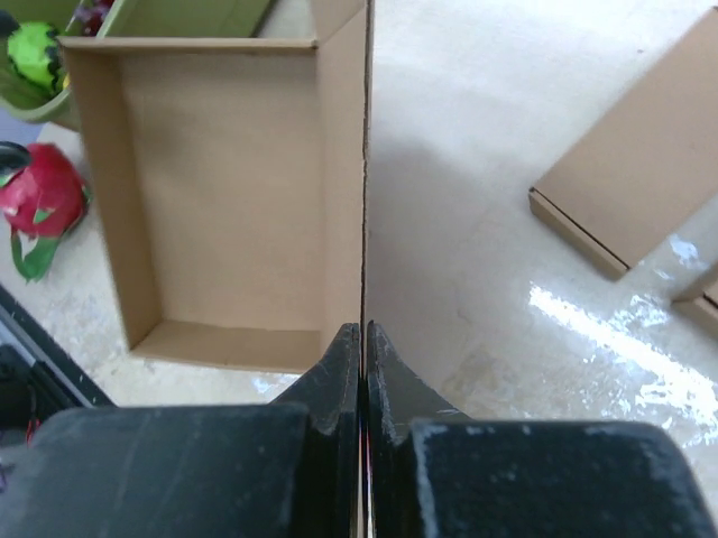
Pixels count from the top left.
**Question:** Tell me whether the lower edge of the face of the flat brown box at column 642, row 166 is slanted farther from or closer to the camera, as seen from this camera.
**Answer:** closer

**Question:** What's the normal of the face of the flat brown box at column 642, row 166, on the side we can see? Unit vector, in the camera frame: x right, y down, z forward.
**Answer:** (-0.40, -0.13, -0.91)

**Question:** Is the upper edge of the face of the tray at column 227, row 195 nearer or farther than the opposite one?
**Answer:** nearer

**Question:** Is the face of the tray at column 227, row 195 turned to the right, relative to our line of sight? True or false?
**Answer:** false

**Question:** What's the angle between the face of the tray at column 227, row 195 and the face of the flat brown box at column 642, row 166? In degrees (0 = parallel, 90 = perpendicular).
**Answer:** 33 degrees

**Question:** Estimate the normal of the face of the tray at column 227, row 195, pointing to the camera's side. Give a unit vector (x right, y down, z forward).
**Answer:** (-0.18, 0.38, -0.91)

